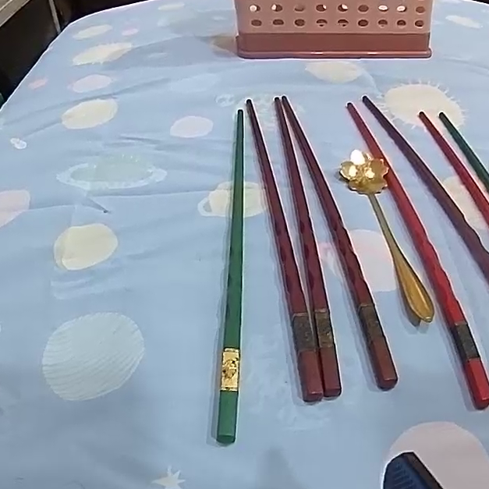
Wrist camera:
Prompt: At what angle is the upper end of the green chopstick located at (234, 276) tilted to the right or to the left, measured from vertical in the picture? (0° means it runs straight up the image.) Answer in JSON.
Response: {"direction": "right", "degrees": 3}

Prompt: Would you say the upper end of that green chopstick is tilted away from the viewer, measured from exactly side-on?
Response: Yep

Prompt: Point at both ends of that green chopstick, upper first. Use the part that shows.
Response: (240, 109) and (225, 444)

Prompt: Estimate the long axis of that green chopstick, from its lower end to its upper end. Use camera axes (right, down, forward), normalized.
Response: [0.02, -0.69, 0.72]

